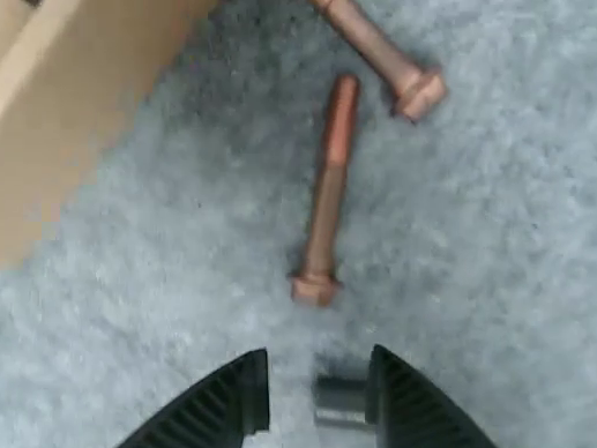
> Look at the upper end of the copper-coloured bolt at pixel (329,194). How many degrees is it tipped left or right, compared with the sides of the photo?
right by 9 deg
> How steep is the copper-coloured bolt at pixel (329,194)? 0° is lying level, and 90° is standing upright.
6 deg
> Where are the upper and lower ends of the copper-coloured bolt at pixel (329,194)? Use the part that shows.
(348,73) and (311,305)
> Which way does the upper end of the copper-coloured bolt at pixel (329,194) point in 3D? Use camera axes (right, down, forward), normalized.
(0.15, -0.99, -0.03)
